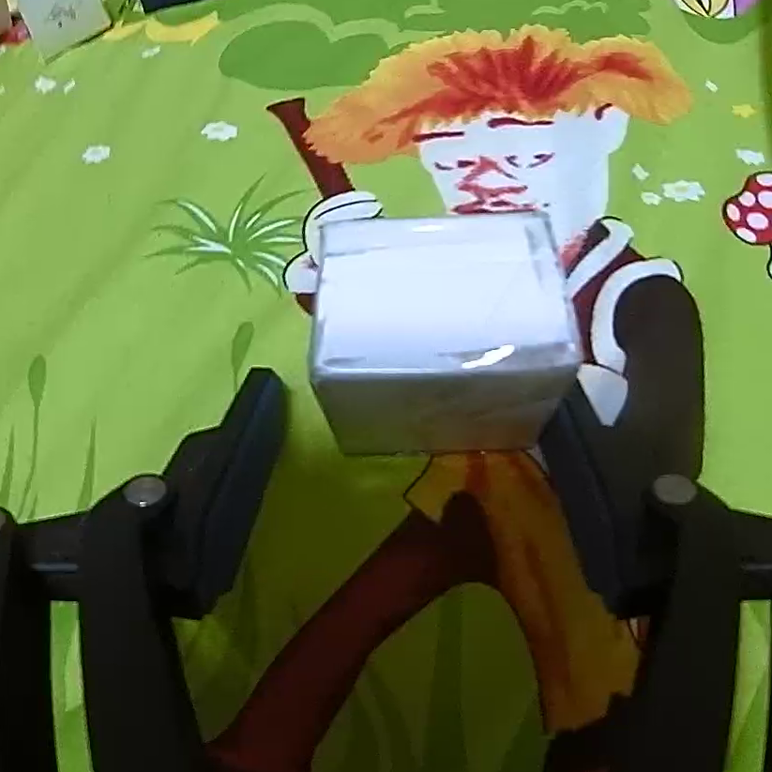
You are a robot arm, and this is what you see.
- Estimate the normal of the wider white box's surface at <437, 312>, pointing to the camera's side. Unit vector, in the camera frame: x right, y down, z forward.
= [-0.07, -0.38, -0.92]
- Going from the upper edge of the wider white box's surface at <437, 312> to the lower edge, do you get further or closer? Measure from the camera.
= closer
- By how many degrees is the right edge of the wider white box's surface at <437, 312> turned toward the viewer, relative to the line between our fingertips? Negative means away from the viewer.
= 3
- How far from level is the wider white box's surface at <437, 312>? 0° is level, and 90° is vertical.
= 2 degrees
